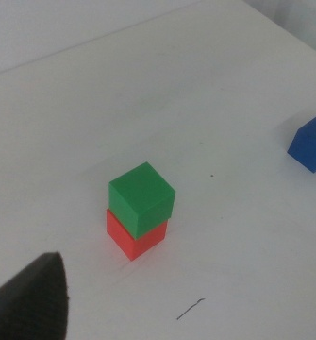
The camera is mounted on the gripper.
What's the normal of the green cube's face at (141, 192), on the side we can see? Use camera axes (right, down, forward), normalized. x=0.10, y=-0.59, z=-0.80
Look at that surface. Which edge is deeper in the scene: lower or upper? the upper edge
